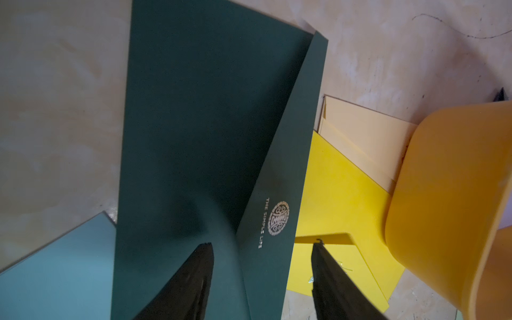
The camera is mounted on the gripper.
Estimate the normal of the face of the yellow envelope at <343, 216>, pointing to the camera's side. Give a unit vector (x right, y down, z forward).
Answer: (0.35, 0.20, -0.92)
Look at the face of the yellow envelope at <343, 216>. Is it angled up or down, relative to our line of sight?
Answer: down
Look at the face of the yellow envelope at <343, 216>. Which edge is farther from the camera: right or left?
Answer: right
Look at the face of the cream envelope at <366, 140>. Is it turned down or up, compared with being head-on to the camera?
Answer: down
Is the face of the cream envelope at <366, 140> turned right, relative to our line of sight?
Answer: yes
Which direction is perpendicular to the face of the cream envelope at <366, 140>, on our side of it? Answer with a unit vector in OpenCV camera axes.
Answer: (0.35, 0.20, -0.92)
